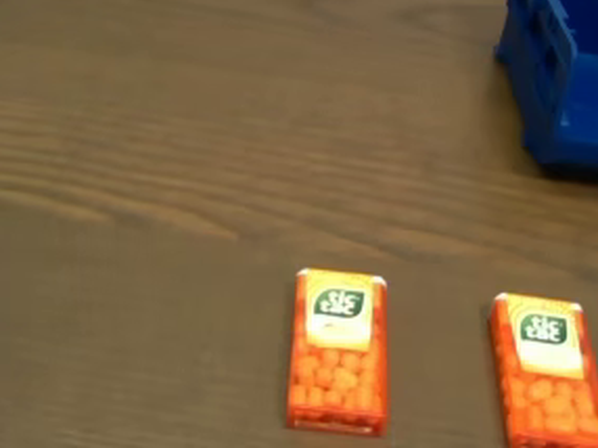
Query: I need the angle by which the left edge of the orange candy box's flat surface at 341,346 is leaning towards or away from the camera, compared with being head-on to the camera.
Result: towards by 8 degrees
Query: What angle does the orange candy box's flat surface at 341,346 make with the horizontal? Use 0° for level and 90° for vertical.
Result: 4 degrees
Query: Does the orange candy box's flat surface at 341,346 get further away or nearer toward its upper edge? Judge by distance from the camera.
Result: further away
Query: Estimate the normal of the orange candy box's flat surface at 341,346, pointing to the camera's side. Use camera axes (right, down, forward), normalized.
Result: x=0.07, y=-0.64, z=-0.77
